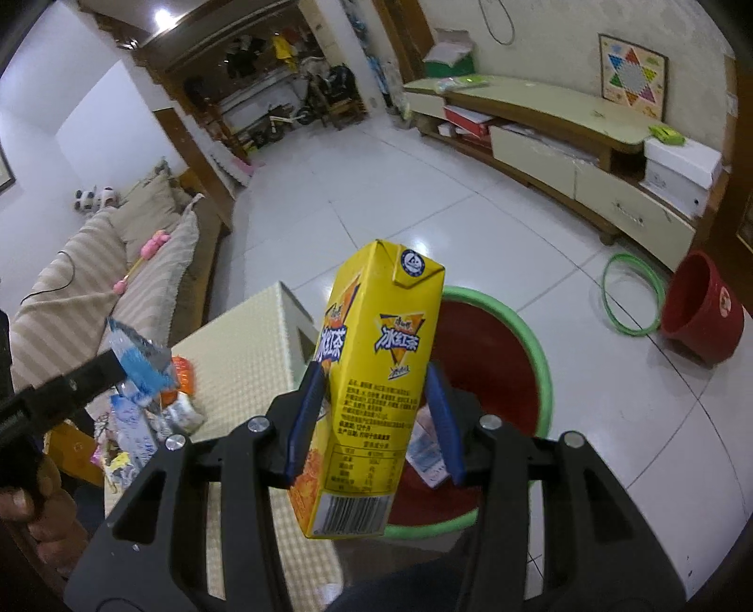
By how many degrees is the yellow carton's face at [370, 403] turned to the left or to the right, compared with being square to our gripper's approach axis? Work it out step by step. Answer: Normal (right, down, forward): (0.30, -0.16, -0.94)
Fingers: (-0.01, -0.28, 0.96)
Result: 18 deg right
